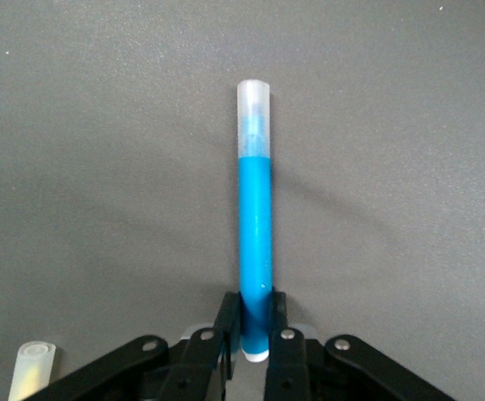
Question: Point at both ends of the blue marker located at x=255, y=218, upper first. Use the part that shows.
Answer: x=252, y=80 and x=257, y=362

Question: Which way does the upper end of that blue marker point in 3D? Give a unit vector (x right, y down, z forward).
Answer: (-0.02, -1.00, -0.02)

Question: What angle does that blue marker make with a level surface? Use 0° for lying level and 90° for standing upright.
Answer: 1 degree

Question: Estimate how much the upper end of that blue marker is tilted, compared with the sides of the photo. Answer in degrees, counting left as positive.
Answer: 1

